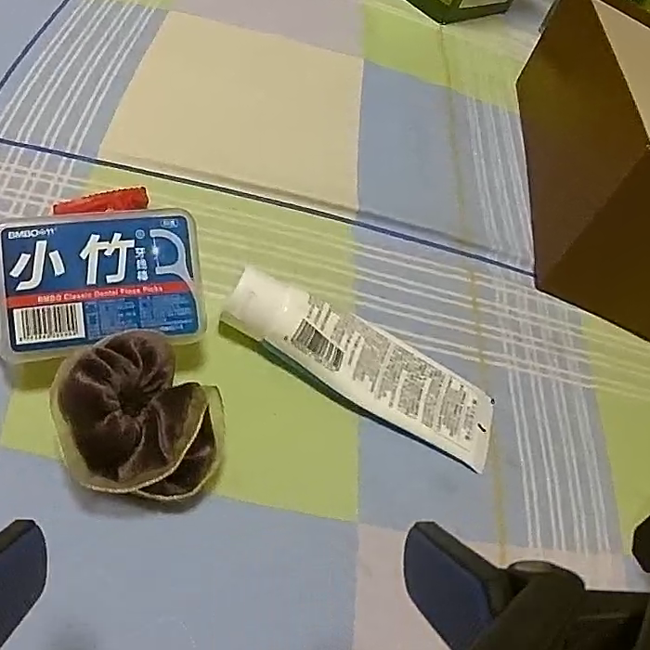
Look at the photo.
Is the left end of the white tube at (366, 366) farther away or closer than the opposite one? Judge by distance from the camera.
Closer.

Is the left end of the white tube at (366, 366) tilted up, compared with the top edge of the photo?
Yep.

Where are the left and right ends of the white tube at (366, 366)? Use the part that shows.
(232, 291) and (498, 442)

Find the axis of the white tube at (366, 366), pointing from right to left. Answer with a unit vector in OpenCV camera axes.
[-0.84, -0.48, -0.26]

